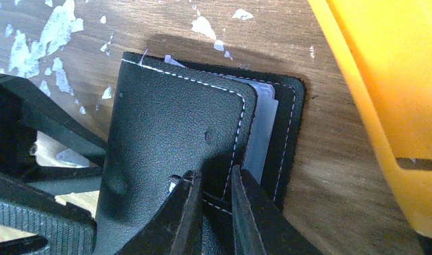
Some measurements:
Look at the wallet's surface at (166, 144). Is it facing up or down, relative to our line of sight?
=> Down
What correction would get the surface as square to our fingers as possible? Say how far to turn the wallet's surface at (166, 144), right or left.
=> Turn it 31° right
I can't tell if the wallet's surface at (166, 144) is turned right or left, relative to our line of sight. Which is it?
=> Left
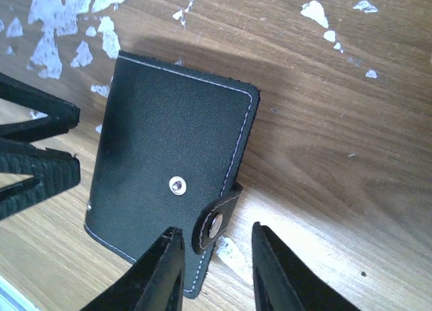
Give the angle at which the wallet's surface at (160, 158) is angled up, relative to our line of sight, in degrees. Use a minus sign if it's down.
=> -8
